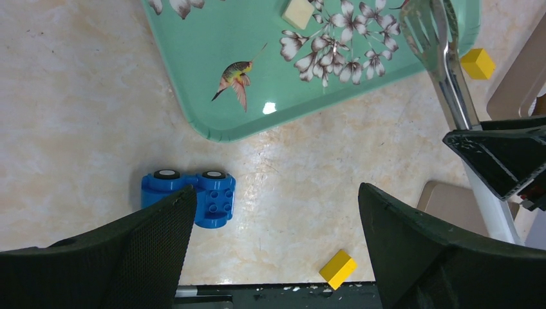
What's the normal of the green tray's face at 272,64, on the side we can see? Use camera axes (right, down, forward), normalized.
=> (0.40, 0.25, -0.88)
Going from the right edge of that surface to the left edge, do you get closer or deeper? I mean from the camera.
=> Closer.
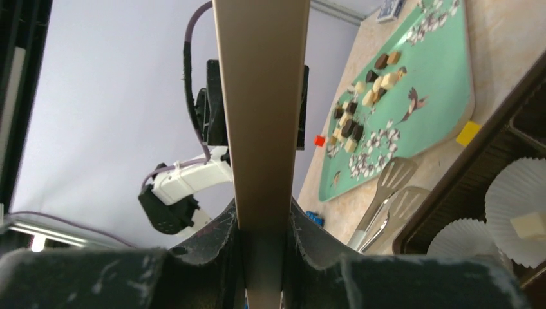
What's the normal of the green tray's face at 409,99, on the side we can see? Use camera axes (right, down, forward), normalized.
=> (-0.95, -0.30, -0.13)
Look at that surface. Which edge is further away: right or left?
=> The left edge.
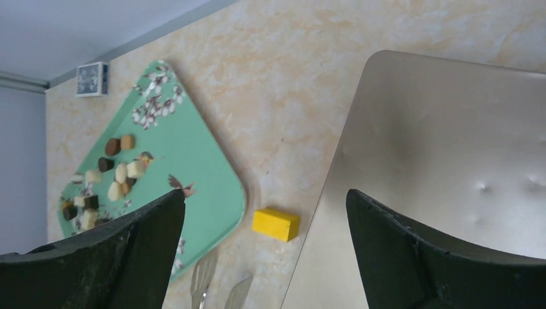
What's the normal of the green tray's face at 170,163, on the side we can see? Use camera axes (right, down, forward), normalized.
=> (-0.49, -0.03, -0.87)
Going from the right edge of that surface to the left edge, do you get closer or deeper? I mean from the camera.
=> Deeper.
